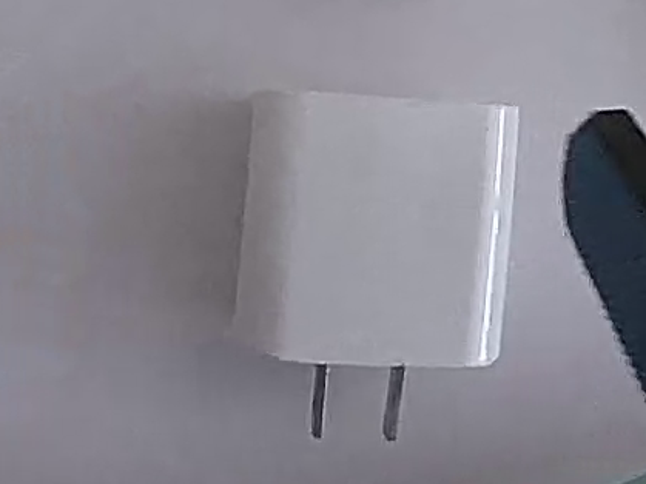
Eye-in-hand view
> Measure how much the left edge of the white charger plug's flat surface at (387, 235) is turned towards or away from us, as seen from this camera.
10 degrees towards
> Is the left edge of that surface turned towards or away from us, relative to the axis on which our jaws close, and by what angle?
2 degrees towards
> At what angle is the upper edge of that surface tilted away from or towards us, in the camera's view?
5 degrees towards
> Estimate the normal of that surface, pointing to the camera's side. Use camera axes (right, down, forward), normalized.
x=0.11, y=0.10, z=-0.99
